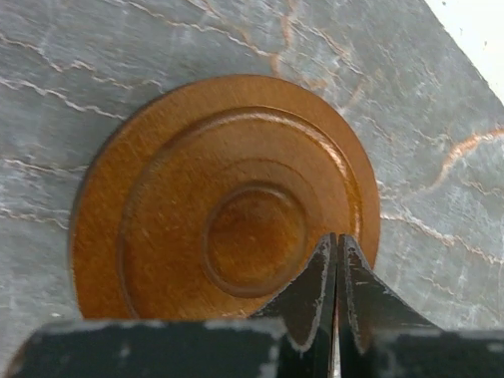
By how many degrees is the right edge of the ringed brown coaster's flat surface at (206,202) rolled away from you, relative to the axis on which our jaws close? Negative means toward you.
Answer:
36
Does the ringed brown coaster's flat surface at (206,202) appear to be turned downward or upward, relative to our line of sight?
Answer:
Down.
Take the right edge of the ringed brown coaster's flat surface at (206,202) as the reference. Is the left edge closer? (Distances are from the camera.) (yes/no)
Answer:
Yes.
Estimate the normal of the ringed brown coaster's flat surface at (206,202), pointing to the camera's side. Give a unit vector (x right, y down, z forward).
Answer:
[0.41, 0.14, -0.90]
